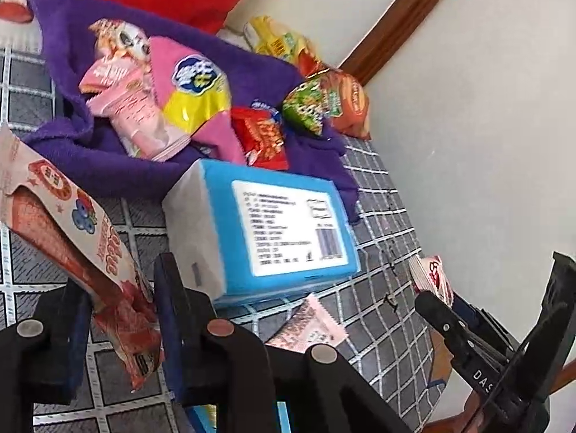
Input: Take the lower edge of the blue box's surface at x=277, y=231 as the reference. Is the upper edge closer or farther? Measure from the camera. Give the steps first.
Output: Normal (right, down, forward): x=0.71, y=-0.39, z=-0.59
Result: farther
